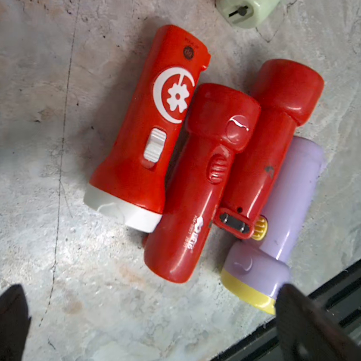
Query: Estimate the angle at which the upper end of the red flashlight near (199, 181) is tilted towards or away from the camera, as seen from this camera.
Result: Towards by 5°
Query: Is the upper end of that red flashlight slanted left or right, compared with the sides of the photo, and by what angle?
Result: Right by 19°
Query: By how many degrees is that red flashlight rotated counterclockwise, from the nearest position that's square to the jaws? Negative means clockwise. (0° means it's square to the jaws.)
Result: -23
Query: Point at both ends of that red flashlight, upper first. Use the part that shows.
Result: (232, 88) and (165, 278)
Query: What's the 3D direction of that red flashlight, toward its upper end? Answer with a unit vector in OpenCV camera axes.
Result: x=0.36, y=-0.93, z=-0.10
